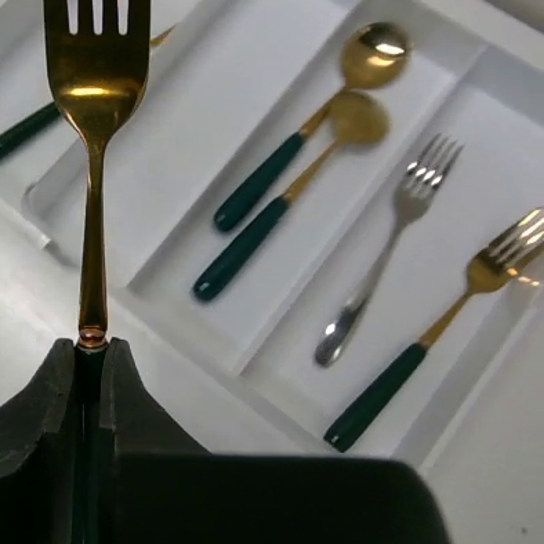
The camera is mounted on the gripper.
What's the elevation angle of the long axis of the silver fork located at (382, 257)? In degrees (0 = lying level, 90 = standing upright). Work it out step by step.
Ends: upper (448, 136); lower (321, 366)
Axis, lower to upper (right, down, forward): [0.47, -0.82, 0.32]
Up: [0.19, -0.24, -0.95]
Result: 1 deg.
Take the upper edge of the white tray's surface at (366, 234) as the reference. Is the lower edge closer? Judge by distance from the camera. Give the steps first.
Normal (right, down, forward): [0.20, -0.24, -0.95]
Result: Yes.
